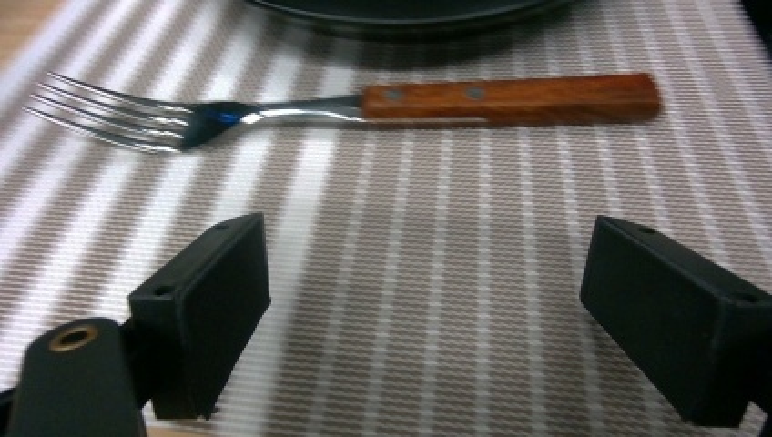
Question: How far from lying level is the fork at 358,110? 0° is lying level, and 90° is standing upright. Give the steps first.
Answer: Ends: right 661,93; left 30,130
Axis, left to right (right, down, forward): (0.99, -0.02, -0.14)
Up: (-0.06, -0.50, -0.86)
Result: 4°

